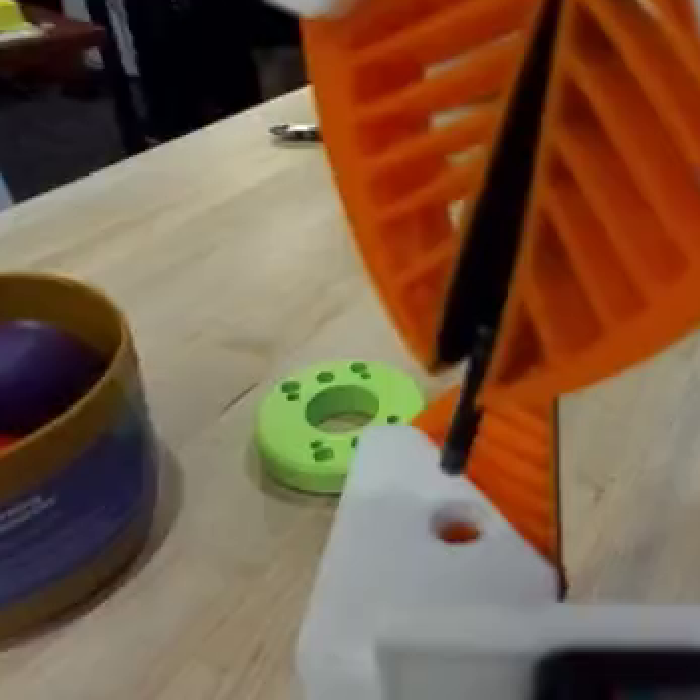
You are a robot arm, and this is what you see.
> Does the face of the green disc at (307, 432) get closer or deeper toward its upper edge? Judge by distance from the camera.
deeper
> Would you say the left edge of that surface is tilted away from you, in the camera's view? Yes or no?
yes
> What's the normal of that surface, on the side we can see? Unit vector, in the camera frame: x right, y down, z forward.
x=-0.12, y=-0.80, z=-0.59
